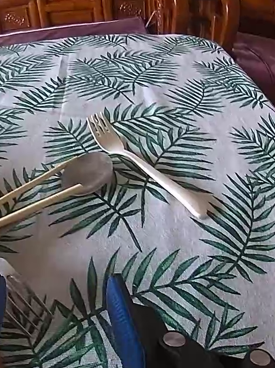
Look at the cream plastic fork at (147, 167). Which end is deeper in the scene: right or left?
The left end
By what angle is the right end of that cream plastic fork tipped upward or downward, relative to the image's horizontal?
37 degrees downward
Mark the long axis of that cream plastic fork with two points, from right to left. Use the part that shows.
(207, 216) and (84, 122)
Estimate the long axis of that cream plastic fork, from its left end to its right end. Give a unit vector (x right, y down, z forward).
(0.66, 0.53, -0.53)
